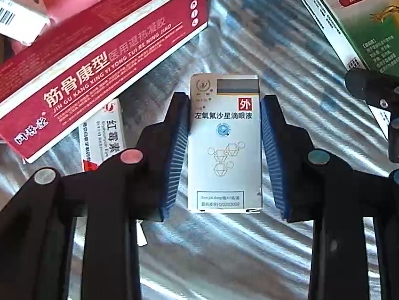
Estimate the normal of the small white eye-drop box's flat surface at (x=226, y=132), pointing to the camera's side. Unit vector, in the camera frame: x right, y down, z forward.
[-0.11, -0.11, -0.99]
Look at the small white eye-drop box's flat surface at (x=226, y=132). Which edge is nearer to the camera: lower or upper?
lower
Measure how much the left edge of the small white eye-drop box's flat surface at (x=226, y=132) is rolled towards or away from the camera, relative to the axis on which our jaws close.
away by 3 deg
